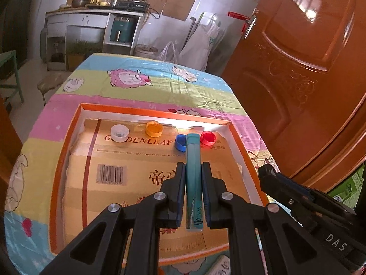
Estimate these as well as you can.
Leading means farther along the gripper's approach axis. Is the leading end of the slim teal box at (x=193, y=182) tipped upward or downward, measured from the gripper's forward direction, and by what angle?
37° up.
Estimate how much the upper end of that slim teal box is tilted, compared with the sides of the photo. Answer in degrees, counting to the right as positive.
-2
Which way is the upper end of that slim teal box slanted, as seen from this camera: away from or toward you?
Away.
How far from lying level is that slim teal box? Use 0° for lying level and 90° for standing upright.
10°.
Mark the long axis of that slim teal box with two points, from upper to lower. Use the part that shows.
(x=191, y=133) and (x=195, y=230)
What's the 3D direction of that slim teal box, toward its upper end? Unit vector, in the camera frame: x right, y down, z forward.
[0.00, -0.83, 0.56]
